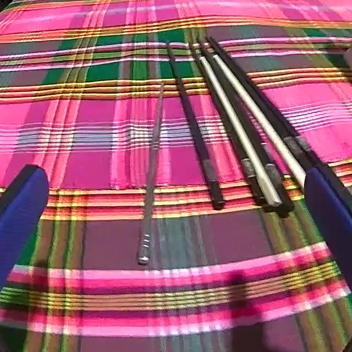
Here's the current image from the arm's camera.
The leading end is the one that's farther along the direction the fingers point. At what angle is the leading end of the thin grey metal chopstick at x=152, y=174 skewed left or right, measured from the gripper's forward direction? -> 2° right
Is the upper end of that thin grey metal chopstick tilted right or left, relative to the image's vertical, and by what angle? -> 6° right
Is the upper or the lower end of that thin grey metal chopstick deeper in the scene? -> upper
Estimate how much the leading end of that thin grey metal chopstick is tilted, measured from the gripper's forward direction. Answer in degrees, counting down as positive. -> -18
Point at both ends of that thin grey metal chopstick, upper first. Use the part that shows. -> x=161, y=83 and x=143, y=265
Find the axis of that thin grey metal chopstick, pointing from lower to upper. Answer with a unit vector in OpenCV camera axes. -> (0.03, -0.78, 0.63)
